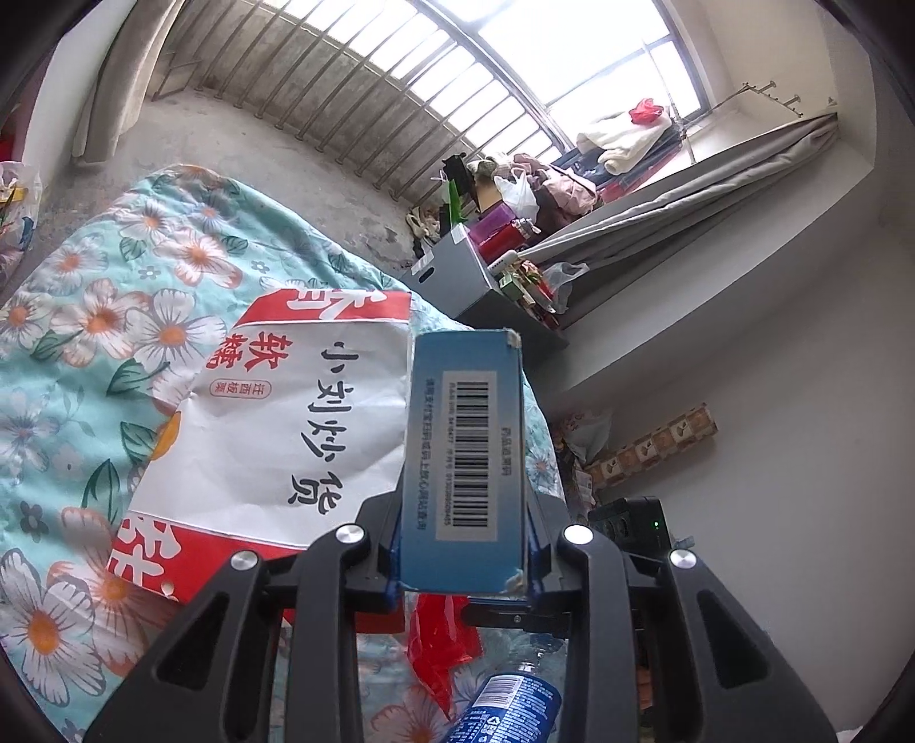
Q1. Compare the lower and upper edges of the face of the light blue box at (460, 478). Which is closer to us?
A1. the lower edge

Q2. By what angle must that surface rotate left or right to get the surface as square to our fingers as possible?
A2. turn it 6 degrees right

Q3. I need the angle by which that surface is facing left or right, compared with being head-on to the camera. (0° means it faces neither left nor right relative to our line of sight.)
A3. 3 degrees left

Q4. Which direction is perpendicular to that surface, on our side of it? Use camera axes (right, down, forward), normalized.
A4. x=-0.06, y=-0.45, z=-0.89

